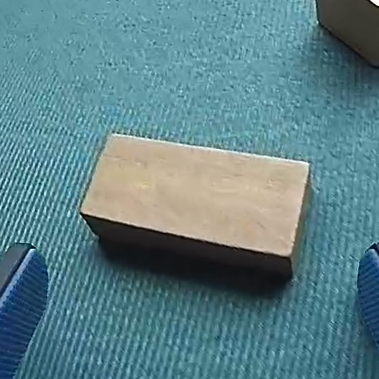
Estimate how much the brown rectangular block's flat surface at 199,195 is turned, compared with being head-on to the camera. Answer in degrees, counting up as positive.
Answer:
28
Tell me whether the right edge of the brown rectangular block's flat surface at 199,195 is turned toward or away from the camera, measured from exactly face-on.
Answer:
toward
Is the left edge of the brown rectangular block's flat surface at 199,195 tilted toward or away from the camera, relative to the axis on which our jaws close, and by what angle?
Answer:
12° away
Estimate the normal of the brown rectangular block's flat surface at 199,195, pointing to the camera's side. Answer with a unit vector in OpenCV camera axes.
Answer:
[-0.24, -0.46, -0.85]
